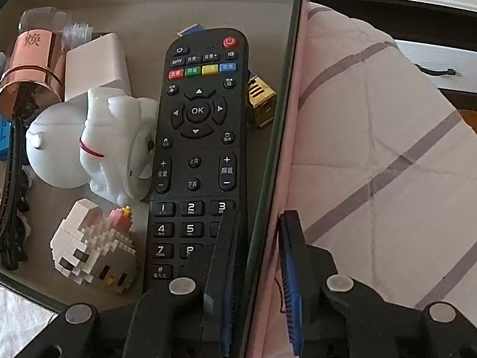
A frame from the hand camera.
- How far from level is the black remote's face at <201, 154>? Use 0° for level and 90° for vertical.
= 8°
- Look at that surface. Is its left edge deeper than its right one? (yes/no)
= yes
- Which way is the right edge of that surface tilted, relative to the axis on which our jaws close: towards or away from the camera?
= towards the camera
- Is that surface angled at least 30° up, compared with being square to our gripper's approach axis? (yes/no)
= yes
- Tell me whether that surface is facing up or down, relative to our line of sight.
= up
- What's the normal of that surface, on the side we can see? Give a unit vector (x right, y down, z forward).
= (-0.22, -0.33, -0.92)
